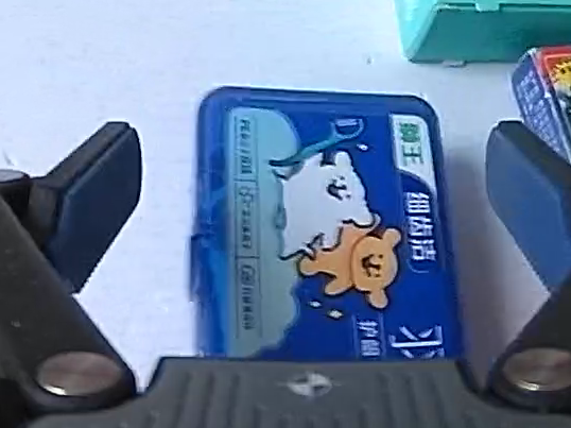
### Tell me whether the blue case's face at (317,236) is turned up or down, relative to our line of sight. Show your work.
Normal (right, down, forward): (0.14, -0.34, -0.93)
Result: Up.

